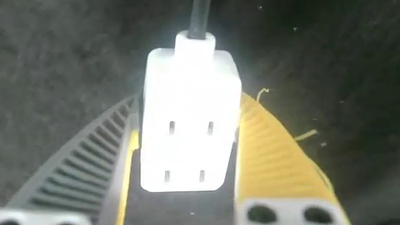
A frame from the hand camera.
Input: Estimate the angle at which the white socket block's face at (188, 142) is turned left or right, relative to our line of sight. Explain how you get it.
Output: Normal (right, down, forward): (0.17, 0.60, -0.78)
Result: 11 degrees right
